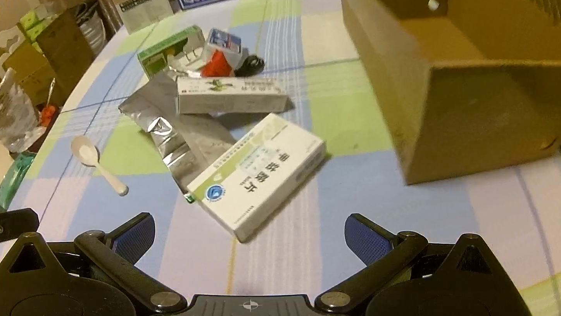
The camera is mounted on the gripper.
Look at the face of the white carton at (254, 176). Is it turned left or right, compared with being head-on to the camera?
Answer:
left
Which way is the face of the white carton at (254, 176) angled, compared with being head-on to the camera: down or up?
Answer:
up
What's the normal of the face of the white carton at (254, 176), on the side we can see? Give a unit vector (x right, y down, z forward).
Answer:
x=-0.14, y=-0.62, z=-0.77
